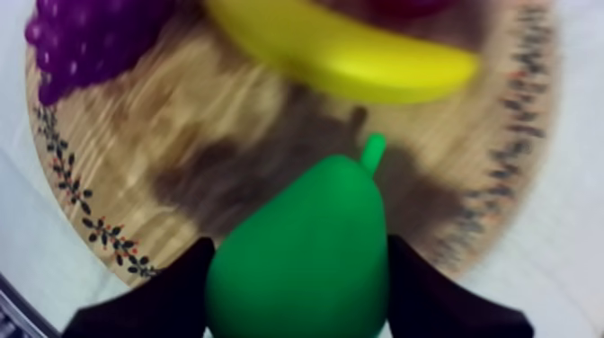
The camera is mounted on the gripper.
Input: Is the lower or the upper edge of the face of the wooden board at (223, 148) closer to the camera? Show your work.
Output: Normal (right, down, forward): (-0.07, 0.21, -0.97)
Result: The upper edge.
